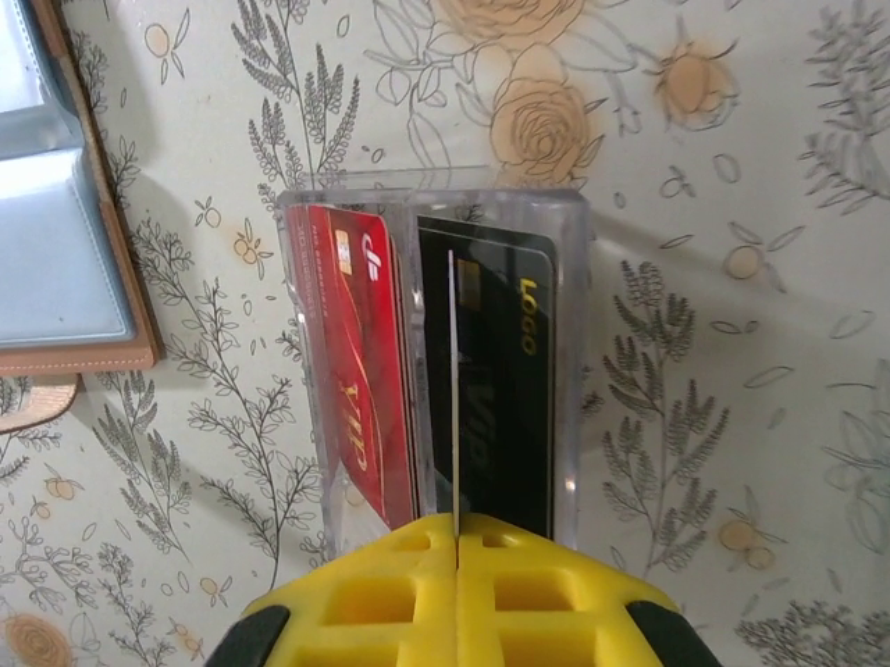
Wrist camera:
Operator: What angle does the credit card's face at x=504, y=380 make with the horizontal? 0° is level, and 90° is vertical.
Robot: 37°
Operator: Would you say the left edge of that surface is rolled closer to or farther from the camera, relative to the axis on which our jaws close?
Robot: Farther from the camera
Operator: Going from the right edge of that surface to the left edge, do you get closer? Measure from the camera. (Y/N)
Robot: N
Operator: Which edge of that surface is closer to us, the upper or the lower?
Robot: The upper edge
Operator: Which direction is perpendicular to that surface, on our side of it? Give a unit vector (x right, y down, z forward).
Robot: [-0.75, 0.23, -0.62]
